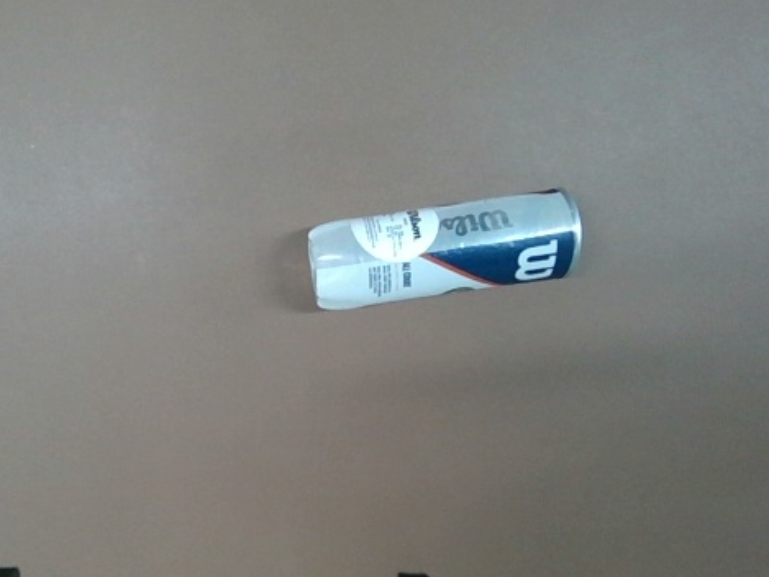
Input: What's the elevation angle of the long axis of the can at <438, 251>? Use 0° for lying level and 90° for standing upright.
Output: 1 degree.
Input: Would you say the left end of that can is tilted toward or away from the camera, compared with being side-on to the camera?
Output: Toward the camera.
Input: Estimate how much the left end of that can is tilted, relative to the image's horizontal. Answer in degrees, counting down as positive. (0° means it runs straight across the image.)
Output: 10
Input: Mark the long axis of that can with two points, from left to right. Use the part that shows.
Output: <311, 273> and <581, 227>
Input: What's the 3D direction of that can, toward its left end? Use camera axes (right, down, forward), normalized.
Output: [-0.97, 0.16, -0.17]
